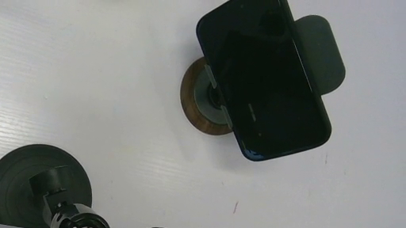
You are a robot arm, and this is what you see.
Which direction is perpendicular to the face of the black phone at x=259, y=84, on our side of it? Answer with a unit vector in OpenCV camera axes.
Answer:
x=-0.35, y=0.20, z=-0.92
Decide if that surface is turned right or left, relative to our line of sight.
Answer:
left
